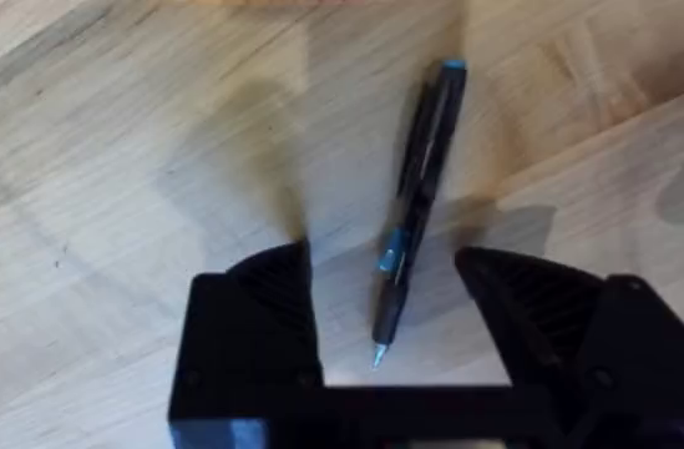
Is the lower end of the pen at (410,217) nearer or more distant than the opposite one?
More distant
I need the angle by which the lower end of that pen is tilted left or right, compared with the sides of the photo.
Left by 13 degrees
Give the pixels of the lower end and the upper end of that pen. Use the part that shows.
(375,367) and (448,58)
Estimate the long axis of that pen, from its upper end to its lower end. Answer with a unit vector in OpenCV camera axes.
(-0.14, 0.90, 0.41)
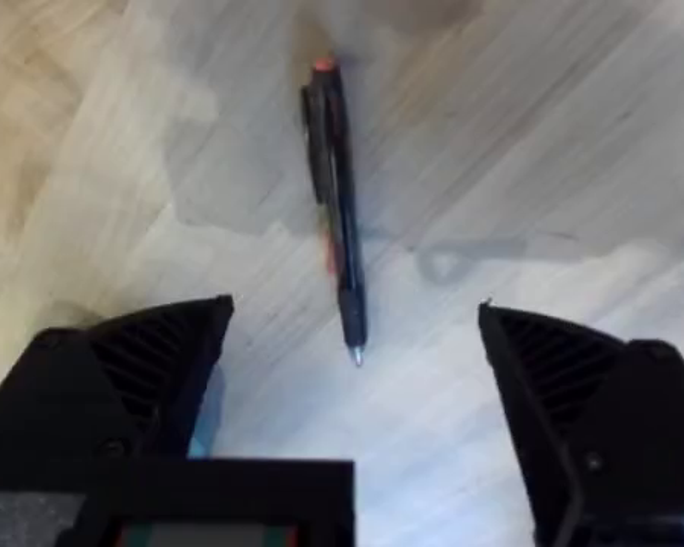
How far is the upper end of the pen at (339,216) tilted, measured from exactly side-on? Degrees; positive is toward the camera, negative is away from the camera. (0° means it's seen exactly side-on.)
33
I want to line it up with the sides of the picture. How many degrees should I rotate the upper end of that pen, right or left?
Turn it right by 8 degrees
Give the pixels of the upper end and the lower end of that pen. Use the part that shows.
(315,59) and (361,365)
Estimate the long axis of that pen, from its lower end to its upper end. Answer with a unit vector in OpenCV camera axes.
(-0.12, -0.80, -0.59)
